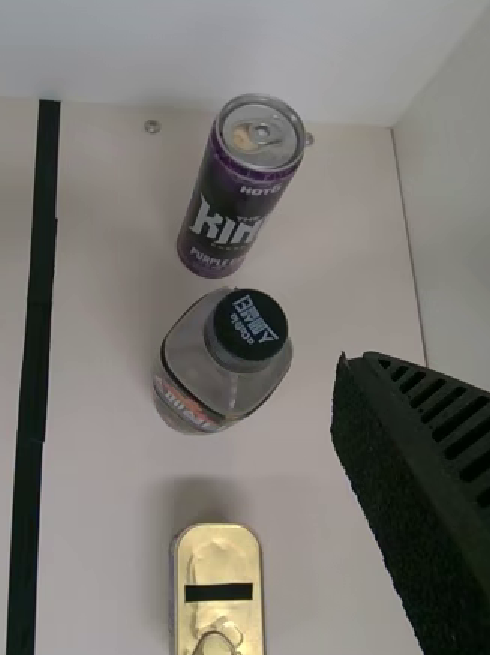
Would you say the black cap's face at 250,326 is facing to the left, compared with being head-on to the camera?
No.
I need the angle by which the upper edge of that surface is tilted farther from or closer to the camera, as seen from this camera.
19 degrees farther from the camera.
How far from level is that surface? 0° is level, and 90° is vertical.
2 degrees.
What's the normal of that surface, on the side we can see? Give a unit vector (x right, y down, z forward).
x=0.22, y=-0.31, z=-0.93
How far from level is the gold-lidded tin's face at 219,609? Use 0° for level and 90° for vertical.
2 degrees.
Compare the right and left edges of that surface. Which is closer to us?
The left edge.
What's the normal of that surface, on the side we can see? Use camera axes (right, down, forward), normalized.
x=0.22, y=-0.30, z=-0.93
